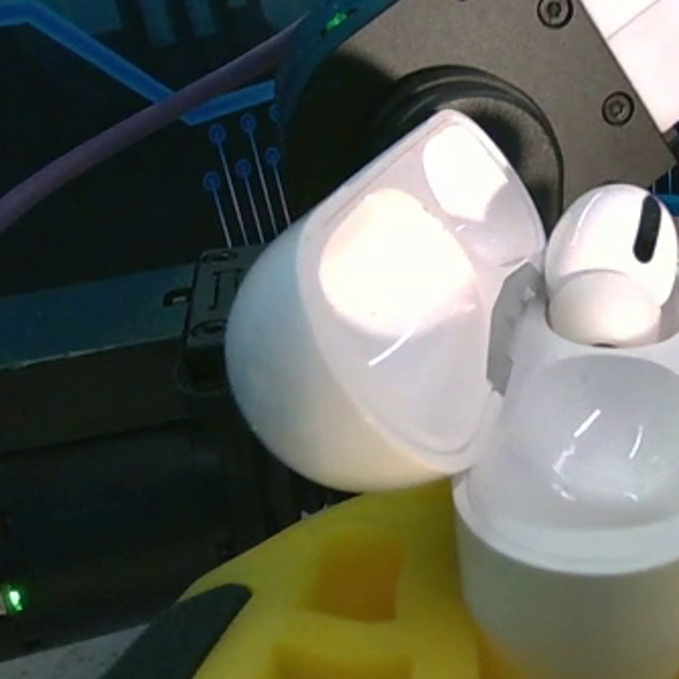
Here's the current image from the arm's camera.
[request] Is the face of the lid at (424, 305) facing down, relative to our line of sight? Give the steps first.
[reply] Normal (right, down, forward): (0.68, -0.44, -0.59)
Result: no
